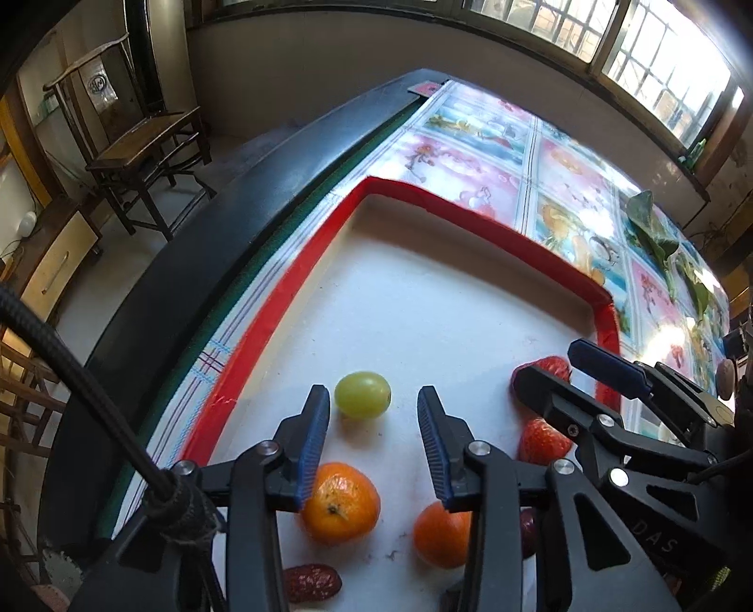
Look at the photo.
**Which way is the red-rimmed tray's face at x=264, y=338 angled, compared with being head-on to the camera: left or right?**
right

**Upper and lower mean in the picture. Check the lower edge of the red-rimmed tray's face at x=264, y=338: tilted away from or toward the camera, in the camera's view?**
away

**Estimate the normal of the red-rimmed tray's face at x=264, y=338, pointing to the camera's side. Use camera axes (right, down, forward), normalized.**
[0.92, 0.26, -0.31]

